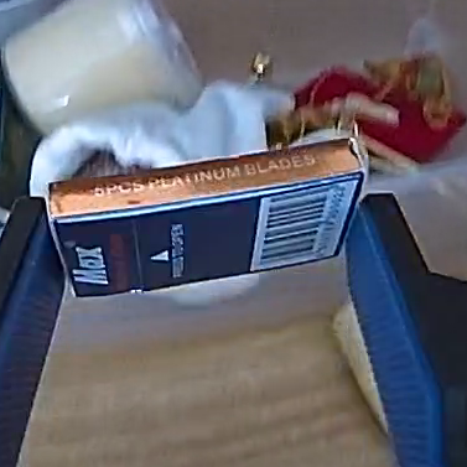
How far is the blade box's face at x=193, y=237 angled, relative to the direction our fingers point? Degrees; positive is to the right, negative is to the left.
9
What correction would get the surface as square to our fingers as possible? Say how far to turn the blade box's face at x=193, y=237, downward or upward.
turn it upward by 24 degrees
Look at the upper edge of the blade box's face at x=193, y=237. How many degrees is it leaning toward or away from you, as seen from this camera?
toward me by 55 degrees
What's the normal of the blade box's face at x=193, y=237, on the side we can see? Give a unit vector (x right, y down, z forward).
x=0.18, y=0.81, z=-0.56
